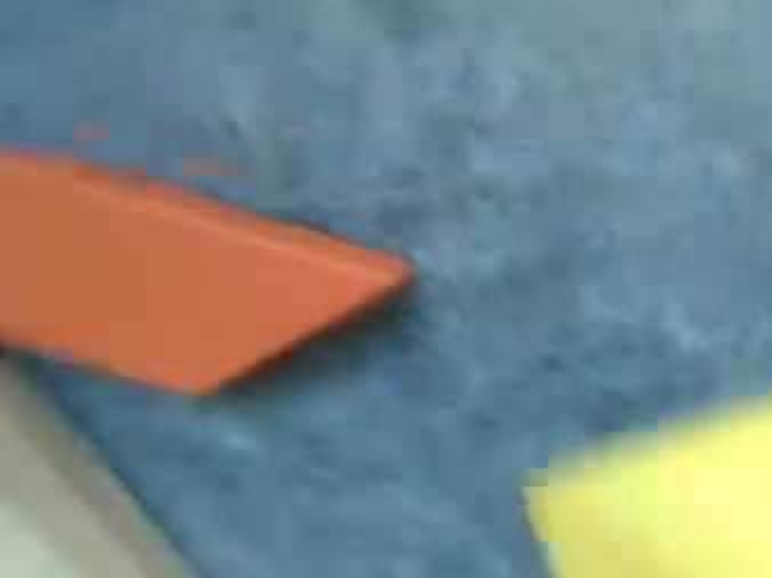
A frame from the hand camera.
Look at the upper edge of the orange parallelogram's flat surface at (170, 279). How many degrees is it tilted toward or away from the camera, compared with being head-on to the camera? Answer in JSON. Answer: {"direction": "toward", "degrees": 16}
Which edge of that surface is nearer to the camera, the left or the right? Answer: right
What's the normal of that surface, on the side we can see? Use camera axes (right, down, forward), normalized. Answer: [-0.32, 0.23, -0.92]
